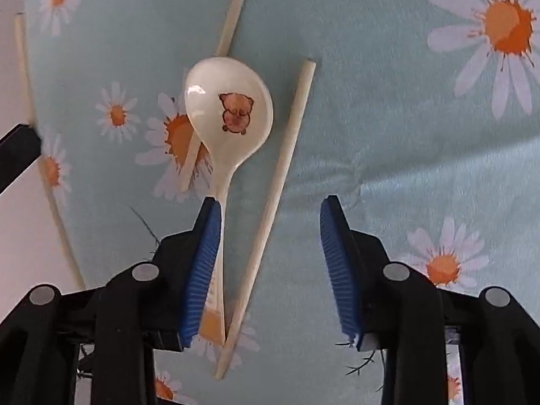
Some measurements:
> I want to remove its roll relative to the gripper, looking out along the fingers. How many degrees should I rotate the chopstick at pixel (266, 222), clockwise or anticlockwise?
Turn it anticlockwise by 14 deg
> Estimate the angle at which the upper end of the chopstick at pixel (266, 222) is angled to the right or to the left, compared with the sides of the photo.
Right by 16 deg
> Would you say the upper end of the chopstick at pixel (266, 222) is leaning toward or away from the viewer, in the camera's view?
Toward
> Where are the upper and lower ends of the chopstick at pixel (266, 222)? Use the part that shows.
(311, 60) and (218, 379)
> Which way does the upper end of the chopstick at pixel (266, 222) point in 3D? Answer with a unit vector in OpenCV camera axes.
(0.25, -0.89, -0.38)
